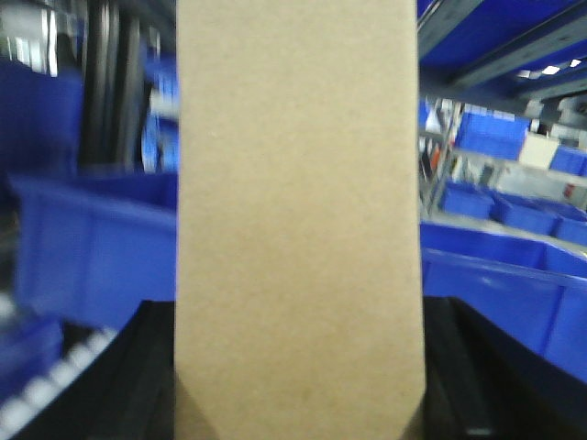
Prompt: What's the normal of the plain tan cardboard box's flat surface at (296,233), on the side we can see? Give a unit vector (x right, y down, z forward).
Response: (-0.03, -0.01, -1.00)

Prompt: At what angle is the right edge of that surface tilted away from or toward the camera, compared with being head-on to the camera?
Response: toward by 1 degree

